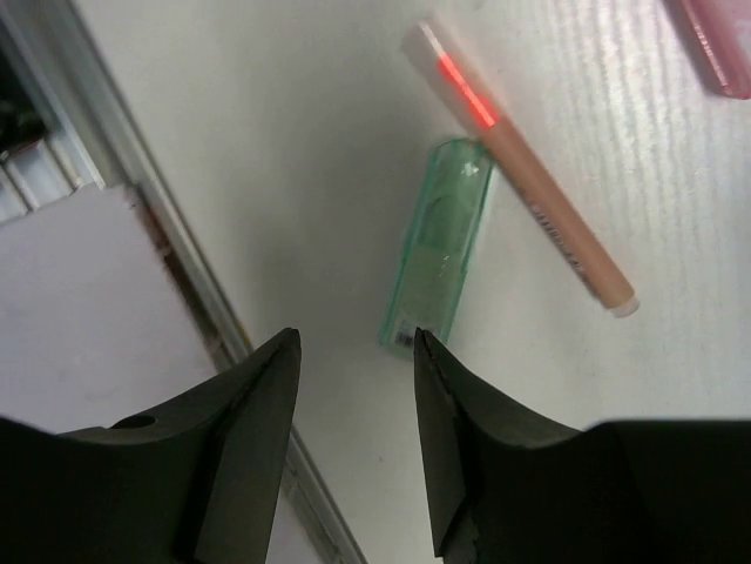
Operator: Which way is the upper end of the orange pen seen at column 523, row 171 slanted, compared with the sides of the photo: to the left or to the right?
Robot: left
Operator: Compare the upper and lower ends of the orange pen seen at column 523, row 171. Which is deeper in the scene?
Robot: lower
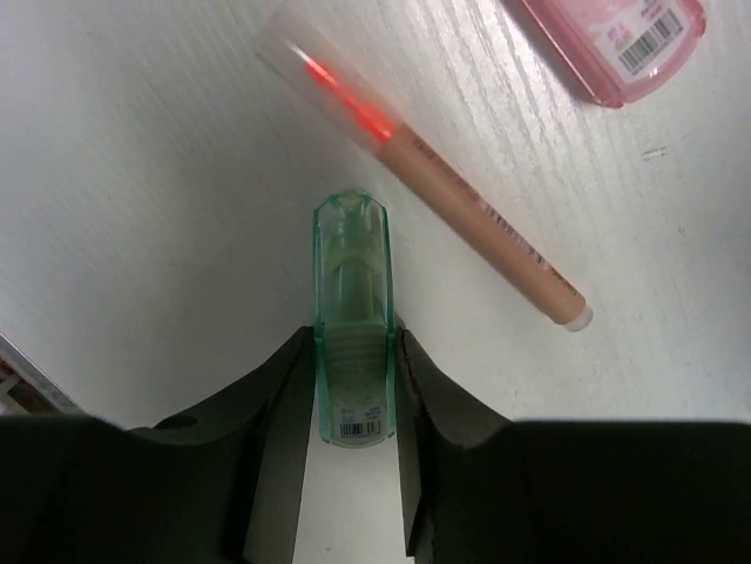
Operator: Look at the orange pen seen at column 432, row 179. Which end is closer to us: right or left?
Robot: left
